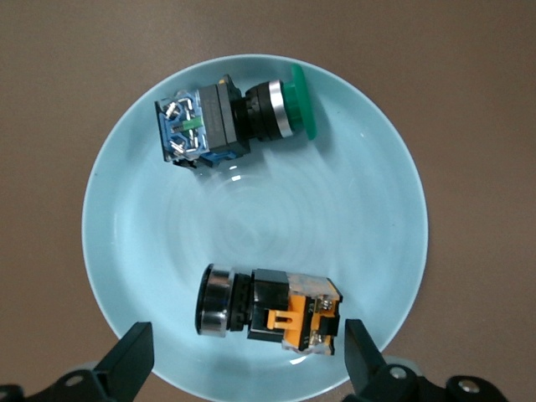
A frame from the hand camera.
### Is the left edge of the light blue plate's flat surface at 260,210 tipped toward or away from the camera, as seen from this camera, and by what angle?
Away from the camera by 9 degrees

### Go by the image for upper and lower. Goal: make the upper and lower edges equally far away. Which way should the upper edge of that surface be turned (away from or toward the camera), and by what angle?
0 degrees

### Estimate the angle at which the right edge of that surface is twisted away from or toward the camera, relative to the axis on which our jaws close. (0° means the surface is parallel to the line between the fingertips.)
Toward the camera by 7 degrees

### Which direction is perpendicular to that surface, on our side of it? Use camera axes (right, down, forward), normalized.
x=-0.14, y=-0.03, z=-0.99

